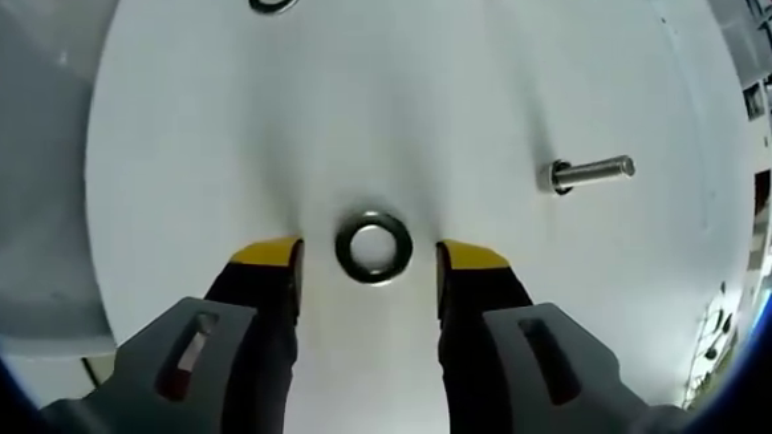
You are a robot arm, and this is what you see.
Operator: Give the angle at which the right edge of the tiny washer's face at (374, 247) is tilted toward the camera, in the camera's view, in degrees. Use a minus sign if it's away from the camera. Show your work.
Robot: Normal (right, down, forward): (0.07, 0.07, -1.00)
Result: -2
